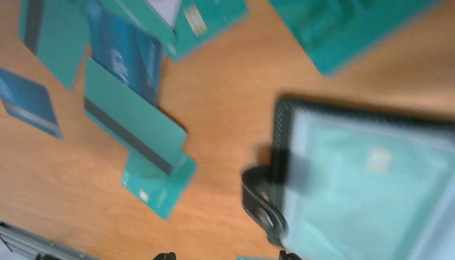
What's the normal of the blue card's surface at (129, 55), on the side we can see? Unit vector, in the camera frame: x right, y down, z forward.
[-0.48, 0.42, -0.77]
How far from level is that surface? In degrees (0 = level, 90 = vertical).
0°
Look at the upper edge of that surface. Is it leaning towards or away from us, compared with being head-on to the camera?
towards
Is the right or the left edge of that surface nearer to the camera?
right
